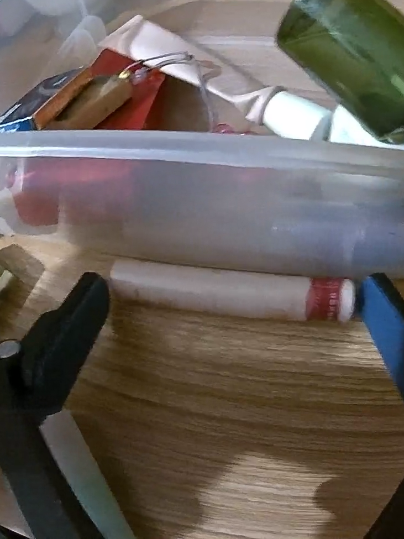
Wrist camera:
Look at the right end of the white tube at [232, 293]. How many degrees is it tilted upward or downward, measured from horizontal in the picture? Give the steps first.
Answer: Ends: right [356, 303]; left [109, 274]
Result: 7° downward
